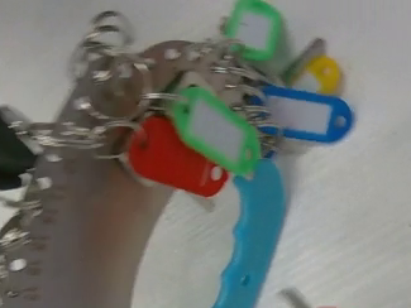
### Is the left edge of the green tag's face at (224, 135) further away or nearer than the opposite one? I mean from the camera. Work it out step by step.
Normal (right, down, forward): [0.61, -0.05, -0.79]
Result: nearer

